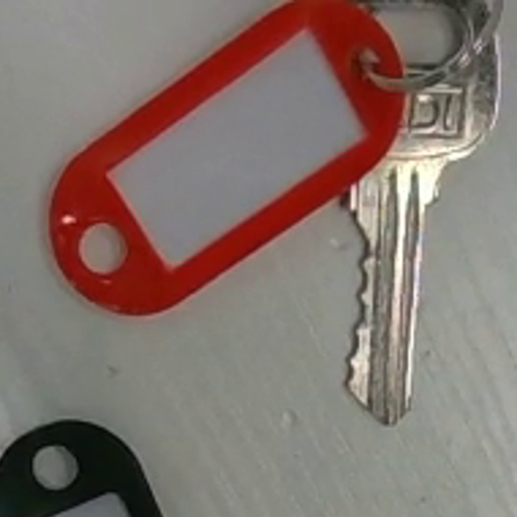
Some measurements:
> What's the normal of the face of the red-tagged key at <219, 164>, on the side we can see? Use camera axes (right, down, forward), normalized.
(0.02, 0.00, -1.00)
